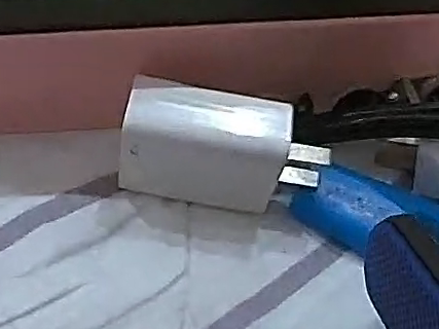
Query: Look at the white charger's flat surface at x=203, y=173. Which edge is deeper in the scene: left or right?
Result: the left edge
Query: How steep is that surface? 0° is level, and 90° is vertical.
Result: 86 degrees
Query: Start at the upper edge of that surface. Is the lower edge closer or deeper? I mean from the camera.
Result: deeper
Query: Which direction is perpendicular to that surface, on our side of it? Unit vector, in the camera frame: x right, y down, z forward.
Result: x=-0.15, y=0.78, z=-0.60
